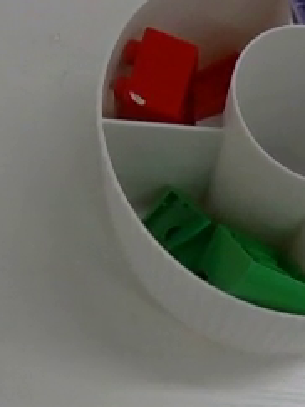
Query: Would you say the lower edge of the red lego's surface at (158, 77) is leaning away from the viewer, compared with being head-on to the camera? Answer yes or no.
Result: No
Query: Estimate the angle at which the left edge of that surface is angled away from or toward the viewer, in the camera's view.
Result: Toward by 5 degrees
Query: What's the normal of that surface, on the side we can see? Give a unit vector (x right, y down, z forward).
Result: [0.05, -0.41, -0.91]
